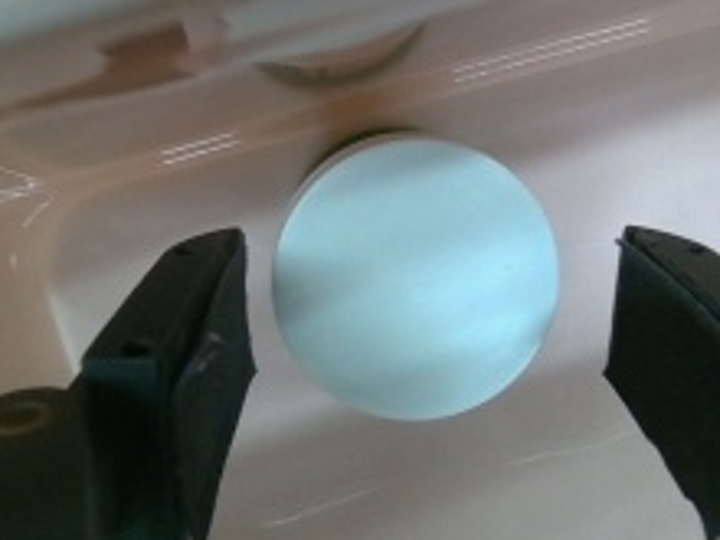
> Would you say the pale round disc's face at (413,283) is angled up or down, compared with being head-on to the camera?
down
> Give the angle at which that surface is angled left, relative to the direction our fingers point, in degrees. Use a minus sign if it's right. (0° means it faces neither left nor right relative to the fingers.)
0
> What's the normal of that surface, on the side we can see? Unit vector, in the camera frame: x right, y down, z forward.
x=-0.01, y=0.17, z=-0.99
